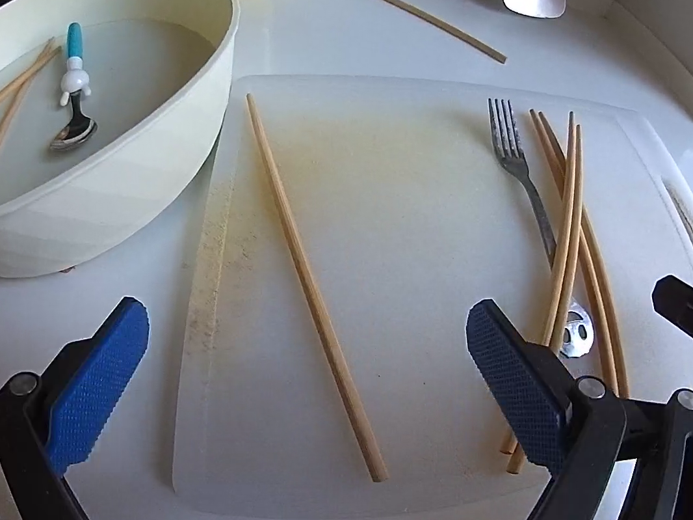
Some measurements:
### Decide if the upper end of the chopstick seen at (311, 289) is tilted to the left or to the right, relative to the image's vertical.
To the left

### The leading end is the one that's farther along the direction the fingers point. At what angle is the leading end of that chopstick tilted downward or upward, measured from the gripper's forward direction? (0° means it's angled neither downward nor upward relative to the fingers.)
Upward by 37 degrees

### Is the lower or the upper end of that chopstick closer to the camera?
The lower end

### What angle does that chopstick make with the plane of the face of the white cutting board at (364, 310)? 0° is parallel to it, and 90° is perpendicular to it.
0 degrees

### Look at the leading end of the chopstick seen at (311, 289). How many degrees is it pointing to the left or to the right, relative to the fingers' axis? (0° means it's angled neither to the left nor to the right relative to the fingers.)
To the left by 21 degrees

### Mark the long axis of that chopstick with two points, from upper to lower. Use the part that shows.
(246, 93) and (381, 481)

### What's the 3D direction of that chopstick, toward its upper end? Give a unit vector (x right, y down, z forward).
x=-0.34, y=-0.84, z=0.41

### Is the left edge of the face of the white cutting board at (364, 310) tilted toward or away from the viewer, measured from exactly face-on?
Toward the viewer

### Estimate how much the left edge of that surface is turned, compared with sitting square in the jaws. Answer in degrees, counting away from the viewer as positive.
0

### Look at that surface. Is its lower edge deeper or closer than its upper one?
Closer

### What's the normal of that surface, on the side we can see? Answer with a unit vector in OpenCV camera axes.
x=0.09, y=-0.47, z=-0.88

